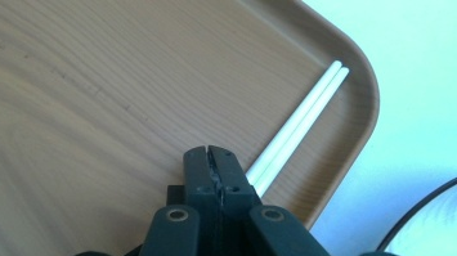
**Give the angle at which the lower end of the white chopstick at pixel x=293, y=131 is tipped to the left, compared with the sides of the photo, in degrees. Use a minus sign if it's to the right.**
36

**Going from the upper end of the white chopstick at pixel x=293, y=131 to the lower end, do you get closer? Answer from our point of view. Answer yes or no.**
Yes.

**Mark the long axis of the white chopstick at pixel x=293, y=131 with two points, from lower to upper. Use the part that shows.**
x=250, y=190 and x=342, y=63

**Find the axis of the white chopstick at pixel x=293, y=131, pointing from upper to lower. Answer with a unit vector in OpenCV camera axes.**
(-0.58, 0.73, -0.37)

